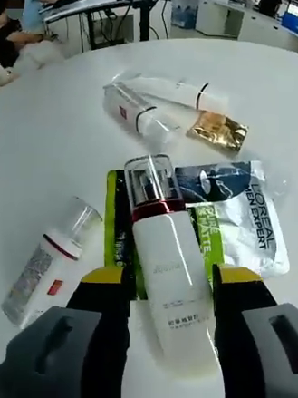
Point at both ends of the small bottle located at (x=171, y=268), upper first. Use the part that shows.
(x=149, y=156) and (x=197, y=375)

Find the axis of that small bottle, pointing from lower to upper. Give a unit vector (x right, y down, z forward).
(-0.15, -0.89, 0.44)

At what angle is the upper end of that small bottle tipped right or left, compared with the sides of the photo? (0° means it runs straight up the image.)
left by 12°

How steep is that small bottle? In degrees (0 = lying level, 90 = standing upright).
1°

